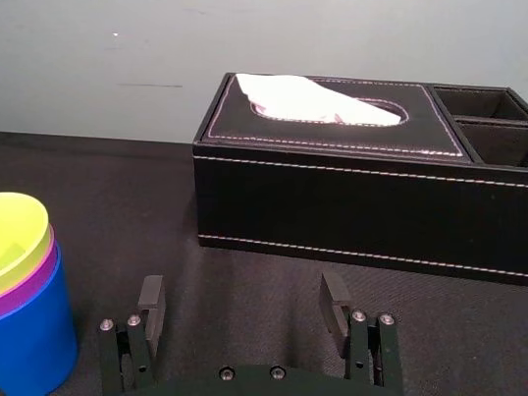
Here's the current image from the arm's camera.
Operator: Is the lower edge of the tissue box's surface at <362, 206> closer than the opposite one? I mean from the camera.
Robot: no
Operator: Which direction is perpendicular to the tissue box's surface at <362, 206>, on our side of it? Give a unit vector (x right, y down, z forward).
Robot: [-0.10, 0.64, -0.76]
